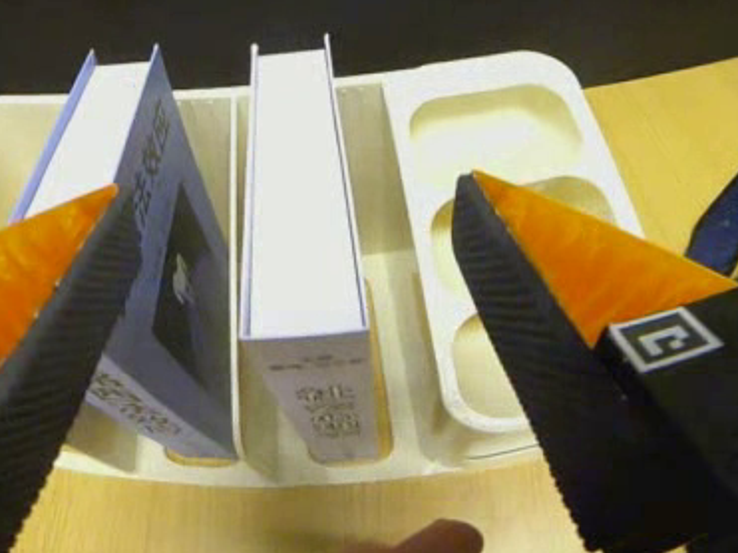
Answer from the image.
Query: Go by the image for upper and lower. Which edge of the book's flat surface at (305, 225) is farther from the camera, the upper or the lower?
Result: The upper edge.
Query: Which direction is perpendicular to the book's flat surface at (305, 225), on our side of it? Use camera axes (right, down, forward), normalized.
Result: (-0.03, -0.57, -0.82)
